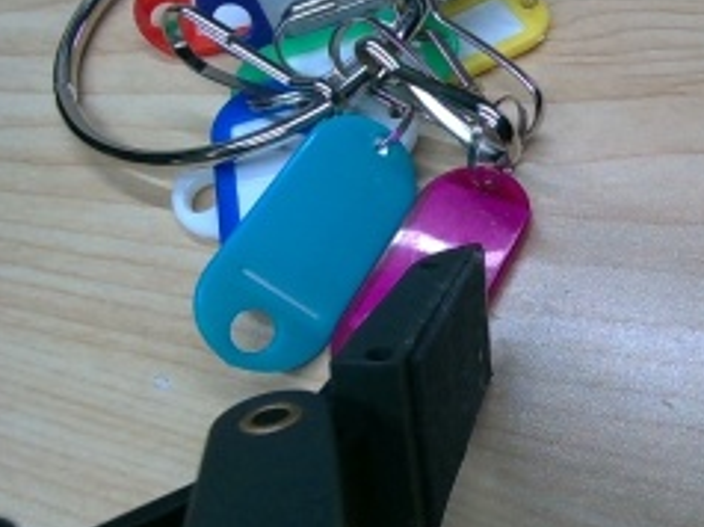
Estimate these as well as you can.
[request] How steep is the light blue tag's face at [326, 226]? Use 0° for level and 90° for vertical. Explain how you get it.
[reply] Normal (right, down, forward): (0.24, -0.15, -0.96)
Up: (-0.32, -0.49, -0.81)
Result: 39 degrees
